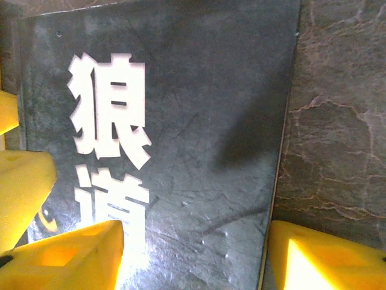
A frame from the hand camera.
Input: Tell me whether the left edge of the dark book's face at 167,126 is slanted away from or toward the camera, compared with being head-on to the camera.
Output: Away from the camera
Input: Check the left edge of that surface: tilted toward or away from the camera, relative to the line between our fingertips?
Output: Away from the camera
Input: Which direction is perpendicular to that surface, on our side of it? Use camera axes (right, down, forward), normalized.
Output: x=-0.38, y=0.16, z=-0.91
